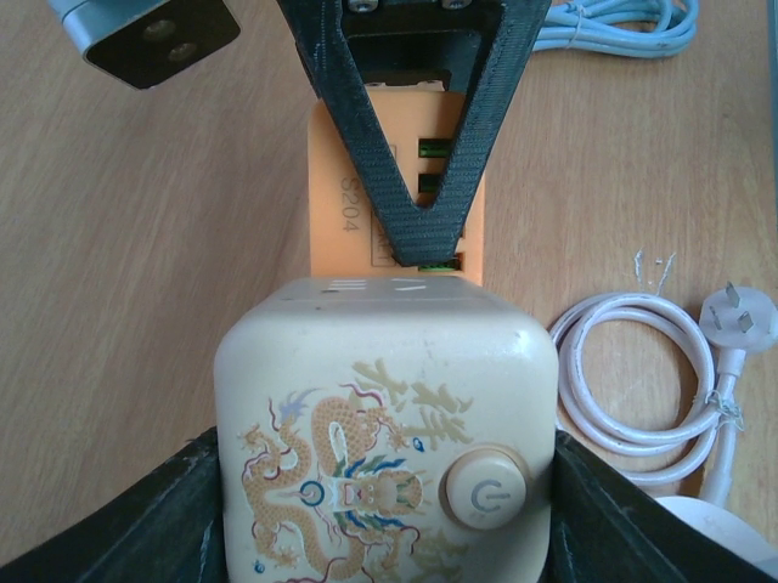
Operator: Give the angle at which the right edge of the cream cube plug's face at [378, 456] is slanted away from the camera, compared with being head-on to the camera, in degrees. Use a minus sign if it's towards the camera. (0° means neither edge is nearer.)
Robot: 2
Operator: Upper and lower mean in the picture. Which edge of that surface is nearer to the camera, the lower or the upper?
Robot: the upper edge
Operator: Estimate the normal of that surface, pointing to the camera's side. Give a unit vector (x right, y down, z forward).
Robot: x=0.05, y=0.10, z=-0.99
